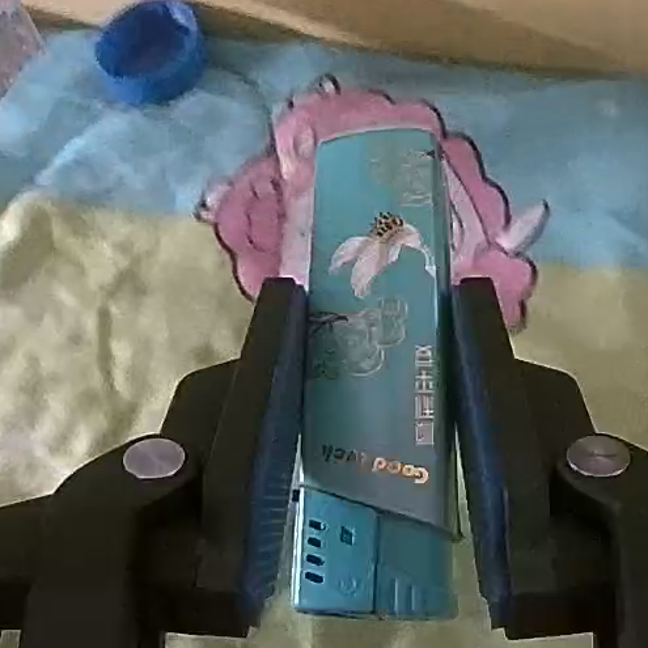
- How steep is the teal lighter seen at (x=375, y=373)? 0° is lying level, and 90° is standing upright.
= 5°
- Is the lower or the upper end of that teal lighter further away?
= the upper end
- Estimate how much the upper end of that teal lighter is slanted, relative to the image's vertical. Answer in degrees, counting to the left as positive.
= -1
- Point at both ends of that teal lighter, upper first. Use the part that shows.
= (x=377, y=126) and (x=373, y=618)
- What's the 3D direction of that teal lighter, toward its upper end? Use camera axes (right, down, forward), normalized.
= [0.04, -0.91, 0.41]
